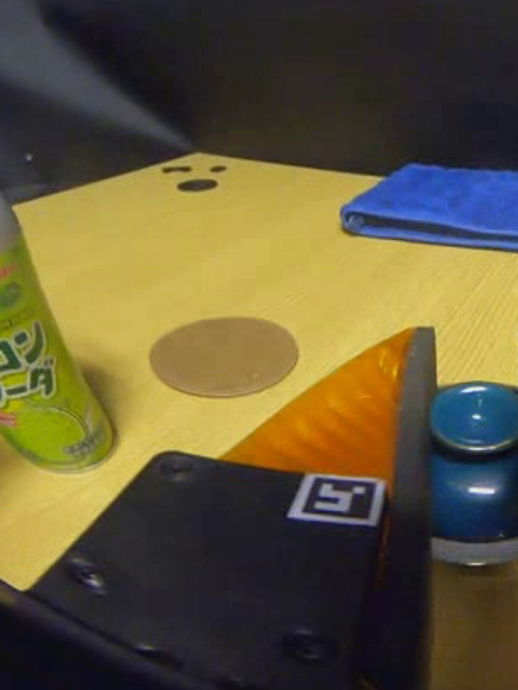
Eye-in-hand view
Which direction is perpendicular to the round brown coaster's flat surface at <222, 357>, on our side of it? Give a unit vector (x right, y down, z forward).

(-0.15, -0.81, -0.56)

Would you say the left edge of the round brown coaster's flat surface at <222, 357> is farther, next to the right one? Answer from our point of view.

yes

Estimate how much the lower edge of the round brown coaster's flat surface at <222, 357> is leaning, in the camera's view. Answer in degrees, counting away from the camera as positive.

-54

